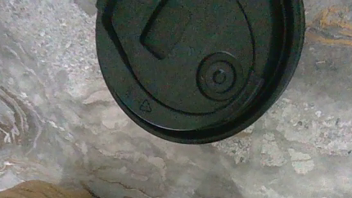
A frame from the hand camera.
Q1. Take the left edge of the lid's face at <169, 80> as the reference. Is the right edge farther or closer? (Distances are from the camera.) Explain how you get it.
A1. Normal (right, down, forward): [-0.32, 0.10, -0.94]
Result: closer

